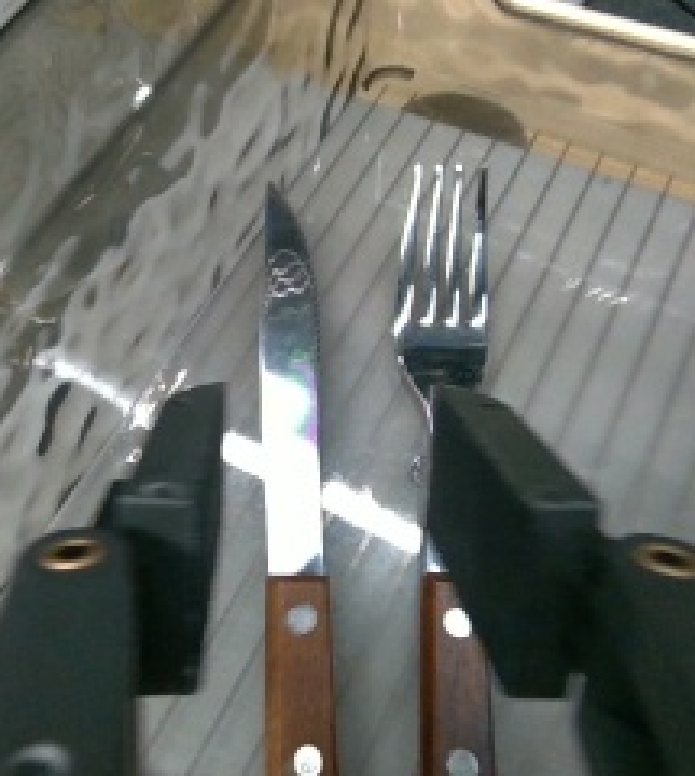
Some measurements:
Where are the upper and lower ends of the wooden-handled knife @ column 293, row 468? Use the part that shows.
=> column 282, row 188 and column 303, row 774
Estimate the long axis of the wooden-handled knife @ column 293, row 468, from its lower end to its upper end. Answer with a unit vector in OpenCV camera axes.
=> x=-0.07, y=-0.87, z=0.49
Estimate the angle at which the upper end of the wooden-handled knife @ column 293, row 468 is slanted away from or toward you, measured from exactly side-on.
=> 27 deg away from me
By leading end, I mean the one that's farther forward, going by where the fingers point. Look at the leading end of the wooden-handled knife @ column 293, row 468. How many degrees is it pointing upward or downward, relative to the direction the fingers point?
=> 43 deg upward
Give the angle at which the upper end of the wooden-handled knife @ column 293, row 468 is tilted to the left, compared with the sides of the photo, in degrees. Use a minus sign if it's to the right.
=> 2
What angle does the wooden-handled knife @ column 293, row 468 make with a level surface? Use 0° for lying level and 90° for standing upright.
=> 4 deg
